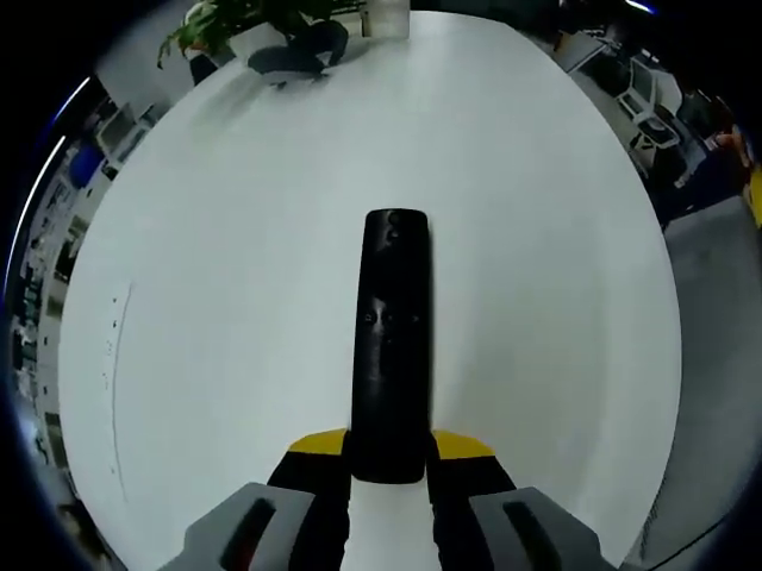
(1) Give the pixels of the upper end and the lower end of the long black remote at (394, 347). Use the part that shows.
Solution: (398, 209) and (389, 483)
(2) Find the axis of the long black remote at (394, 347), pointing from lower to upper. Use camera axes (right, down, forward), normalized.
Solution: [0.05, -0.95, 0.31]
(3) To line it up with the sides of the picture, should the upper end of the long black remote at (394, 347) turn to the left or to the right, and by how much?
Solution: turn it to the left by 2 deg
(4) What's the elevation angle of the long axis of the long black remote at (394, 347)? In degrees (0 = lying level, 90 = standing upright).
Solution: 1 deg
